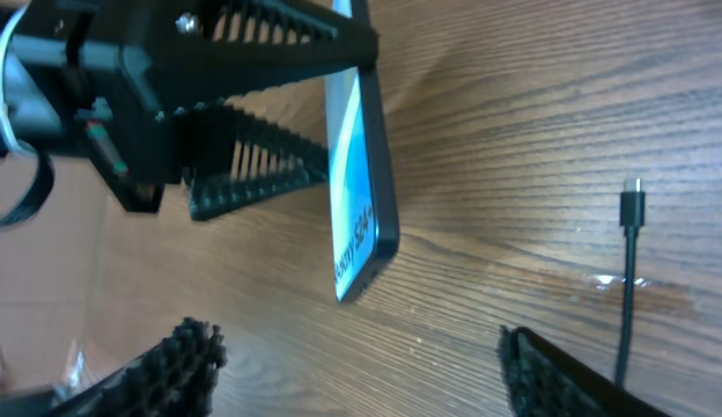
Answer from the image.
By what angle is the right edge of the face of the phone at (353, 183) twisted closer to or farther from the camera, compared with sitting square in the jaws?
Closer by 74°.
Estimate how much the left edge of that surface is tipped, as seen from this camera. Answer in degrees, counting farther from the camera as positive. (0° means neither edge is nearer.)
76
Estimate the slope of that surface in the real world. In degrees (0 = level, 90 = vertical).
37°.
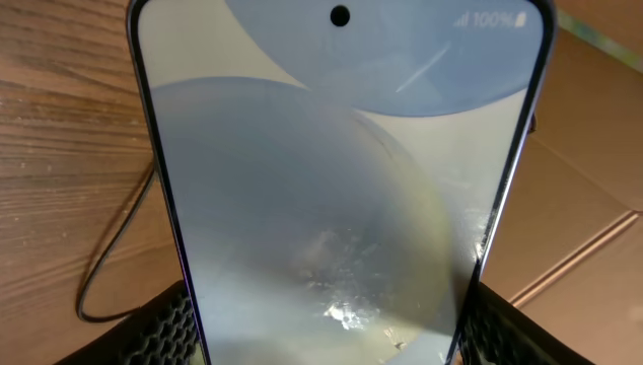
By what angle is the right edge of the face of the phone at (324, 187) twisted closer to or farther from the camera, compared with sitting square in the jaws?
Closer by 2°.
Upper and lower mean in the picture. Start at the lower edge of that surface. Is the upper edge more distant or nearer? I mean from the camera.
Nearer.
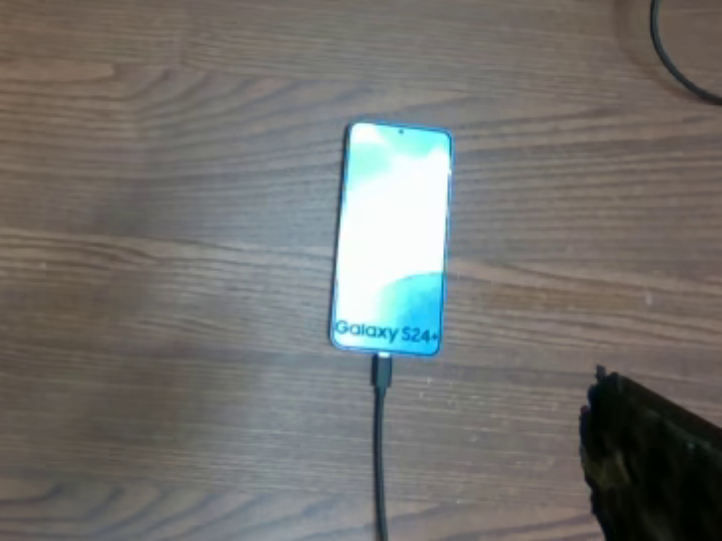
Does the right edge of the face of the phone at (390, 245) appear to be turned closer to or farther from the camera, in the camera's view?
Farther.
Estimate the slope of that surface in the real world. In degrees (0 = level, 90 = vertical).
1°.
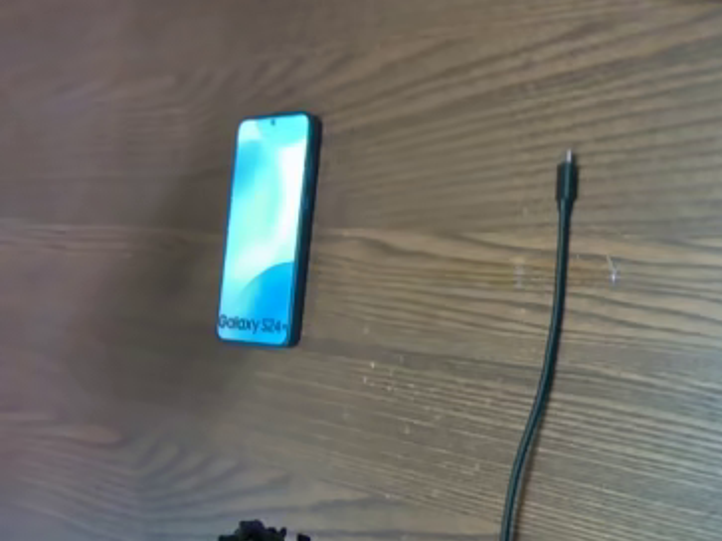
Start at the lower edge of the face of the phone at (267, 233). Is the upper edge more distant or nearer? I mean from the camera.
More distant.
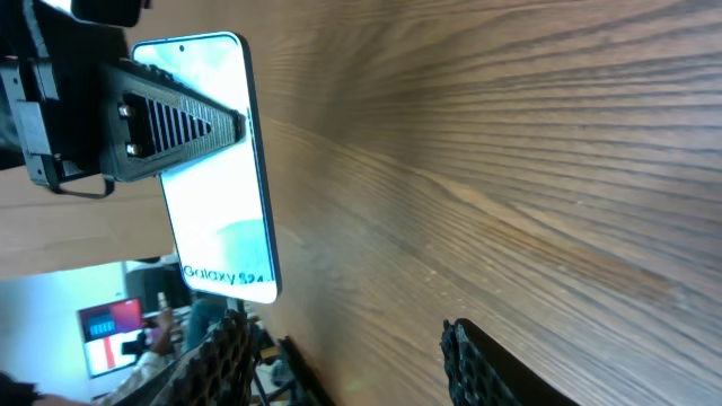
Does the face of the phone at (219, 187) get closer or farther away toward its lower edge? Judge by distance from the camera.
Farther away.
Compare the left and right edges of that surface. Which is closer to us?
Right.
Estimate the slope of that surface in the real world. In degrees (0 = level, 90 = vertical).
35°.
